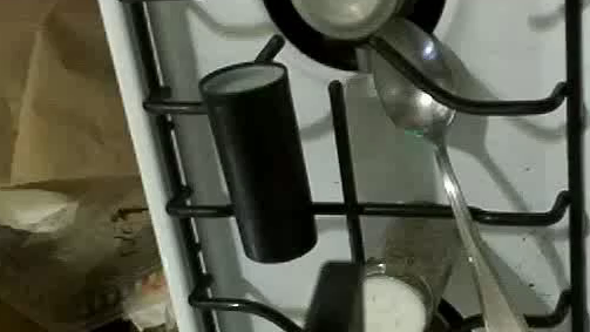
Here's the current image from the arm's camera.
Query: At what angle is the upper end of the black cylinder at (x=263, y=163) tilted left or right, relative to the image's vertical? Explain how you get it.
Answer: Ends: upper (x=246, y=63); lower (x=281, y=262)
Result: Left by 10 degrees
